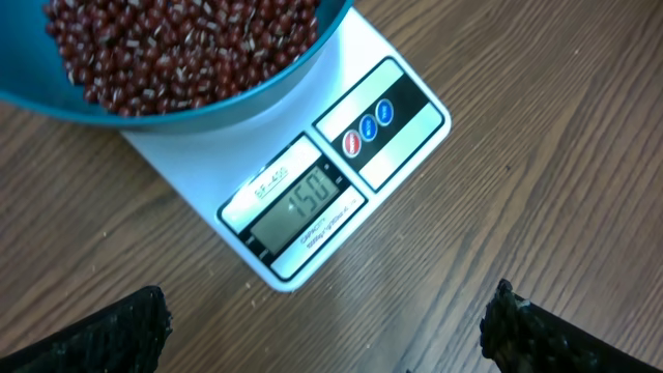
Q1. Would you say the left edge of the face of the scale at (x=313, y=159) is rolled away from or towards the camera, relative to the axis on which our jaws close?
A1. towards

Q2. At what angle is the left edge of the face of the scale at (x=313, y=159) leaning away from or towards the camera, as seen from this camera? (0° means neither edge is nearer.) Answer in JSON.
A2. {"direction": "towards", "degrees": 6}

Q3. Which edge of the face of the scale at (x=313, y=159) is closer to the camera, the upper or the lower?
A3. the lower edge

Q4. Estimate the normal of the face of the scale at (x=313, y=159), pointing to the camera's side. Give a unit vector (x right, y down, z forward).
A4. [0.16, -0.08, -0.98]

